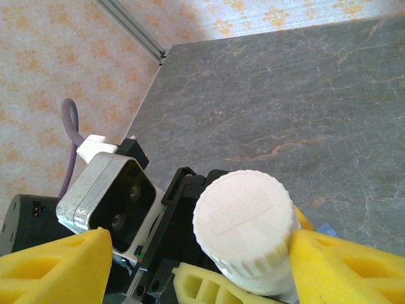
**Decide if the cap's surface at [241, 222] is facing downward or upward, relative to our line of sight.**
Upward

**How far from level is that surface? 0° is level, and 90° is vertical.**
15 degrees

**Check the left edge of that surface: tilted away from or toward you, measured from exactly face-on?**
Away from me

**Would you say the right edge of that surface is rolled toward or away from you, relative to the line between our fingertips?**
Toward me

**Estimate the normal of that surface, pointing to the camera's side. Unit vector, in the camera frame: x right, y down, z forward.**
(-0.34, -0.55, -0.76)

